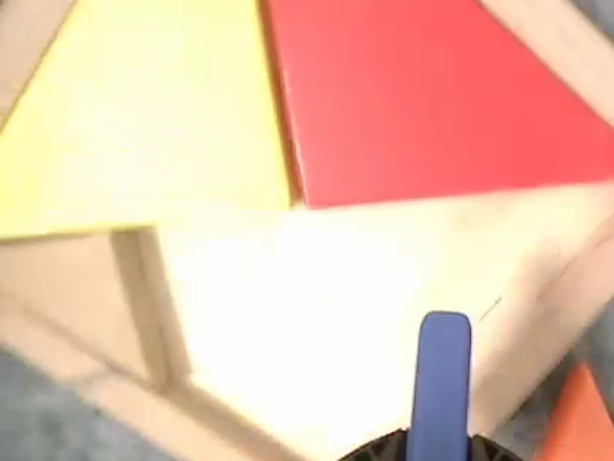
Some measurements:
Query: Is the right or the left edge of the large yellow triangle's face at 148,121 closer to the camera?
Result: right
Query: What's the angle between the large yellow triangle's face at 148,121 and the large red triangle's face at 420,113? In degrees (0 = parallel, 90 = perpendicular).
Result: 1°
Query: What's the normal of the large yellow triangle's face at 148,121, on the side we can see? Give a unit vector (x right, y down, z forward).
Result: (-0.21, 0.10, -0.97)
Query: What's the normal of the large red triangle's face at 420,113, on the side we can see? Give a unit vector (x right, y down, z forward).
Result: (-0.20, 0.12, -0.97)
